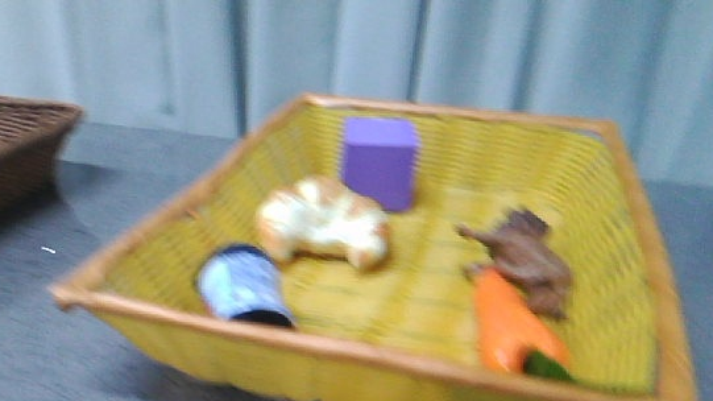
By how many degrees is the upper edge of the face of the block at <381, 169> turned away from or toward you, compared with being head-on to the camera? Toward by 25 degrees
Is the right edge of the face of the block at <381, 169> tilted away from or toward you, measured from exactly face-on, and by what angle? Away by 7 degrees
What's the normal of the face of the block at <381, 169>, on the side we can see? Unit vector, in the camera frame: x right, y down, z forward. [0.09, 0.46, -0.88]
